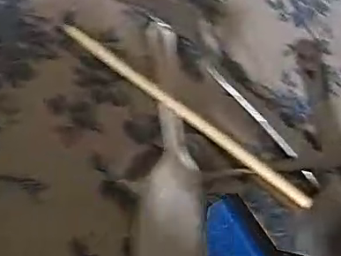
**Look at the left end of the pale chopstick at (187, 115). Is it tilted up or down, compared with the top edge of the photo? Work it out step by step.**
Ends: left (62, 25); right (309, 207)
Result: Up

